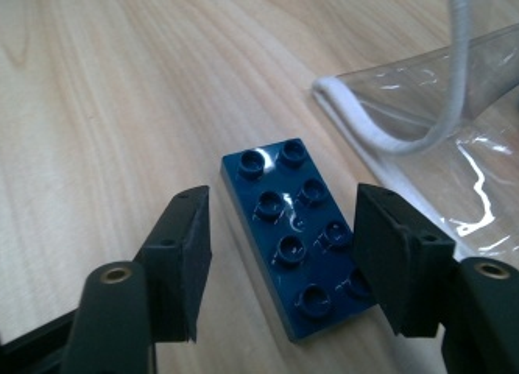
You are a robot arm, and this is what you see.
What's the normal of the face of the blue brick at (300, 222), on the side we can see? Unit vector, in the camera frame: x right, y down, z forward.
x=0.15, y=-0.44, z=-0.89
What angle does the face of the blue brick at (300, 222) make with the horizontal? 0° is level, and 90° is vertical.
3°
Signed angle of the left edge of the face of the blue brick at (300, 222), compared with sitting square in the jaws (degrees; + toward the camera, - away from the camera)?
8
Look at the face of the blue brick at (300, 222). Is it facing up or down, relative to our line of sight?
up
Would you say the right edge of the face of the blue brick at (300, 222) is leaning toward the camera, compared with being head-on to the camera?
no
